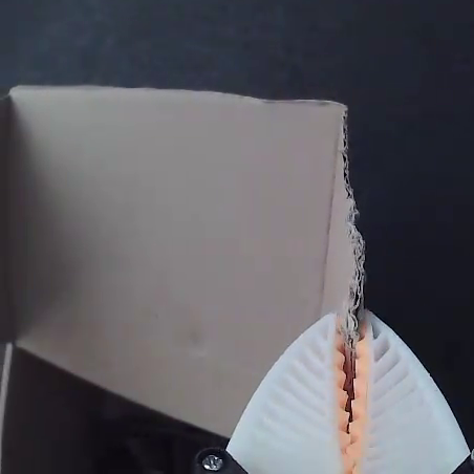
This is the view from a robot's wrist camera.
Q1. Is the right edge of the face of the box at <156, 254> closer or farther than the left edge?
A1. Closer

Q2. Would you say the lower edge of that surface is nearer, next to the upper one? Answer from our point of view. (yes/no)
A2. No

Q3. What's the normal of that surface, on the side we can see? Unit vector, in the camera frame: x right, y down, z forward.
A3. [-0.47, 0.14, -0.87]

